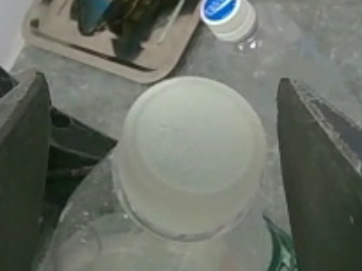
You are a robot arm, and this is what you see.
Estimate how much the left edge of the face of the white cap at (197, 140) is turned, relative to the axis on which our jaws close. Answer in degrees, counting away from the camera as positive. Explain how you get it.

Normal (right, down, forward): x=0.01, y=-0.37, z=-0.93
Line between the fingertips: x=1.00, y=-0.01, z=0.01
Result: 0

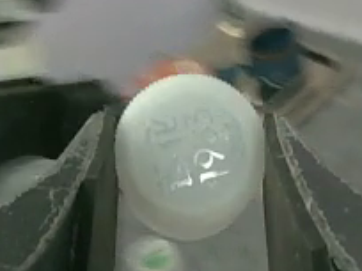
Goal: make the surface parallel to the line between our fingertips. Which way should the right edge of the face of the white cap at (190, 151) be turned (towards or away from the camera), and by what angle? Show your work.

Normal (right, down, forward): x=0.04, y=-0.01, z=-1.00
Line between the fingertips: x=1.00, y=0.00, z=-0.03
Result: turn it 4 degrees towards the camera

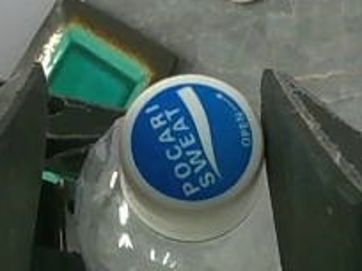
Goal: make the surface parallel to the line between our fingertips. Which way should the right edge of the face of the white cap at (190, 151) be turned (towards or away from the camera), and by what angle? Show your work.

Normal (right, down, forward): x=-0.03, y=-0.12, z=-0.99
Line between the fingertips: x=1.00, y=-0.01, z=0.03
Result: turn it 3 degrees away from the camera

